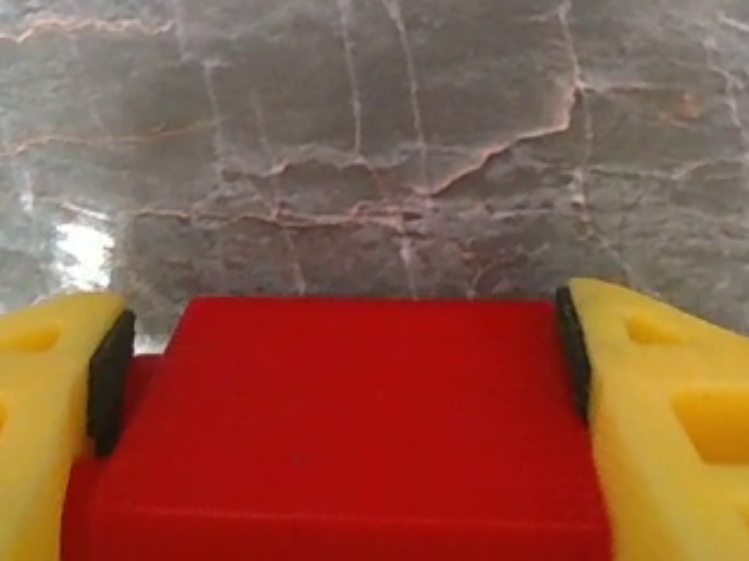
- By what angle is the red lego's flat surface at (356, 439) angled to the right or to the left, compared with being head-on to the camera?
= 3 degrees to the left
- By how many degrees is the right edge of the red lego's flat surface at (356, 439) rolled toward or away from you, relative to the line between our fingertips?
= 2 degrees toward me
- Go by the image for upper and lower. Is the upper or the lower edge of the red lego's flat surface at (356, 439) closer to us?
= the lower edge
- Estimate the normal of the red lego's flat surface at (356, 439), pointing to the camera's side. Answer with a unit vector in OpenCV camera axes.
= [-0.03, -0.86, -0.51]
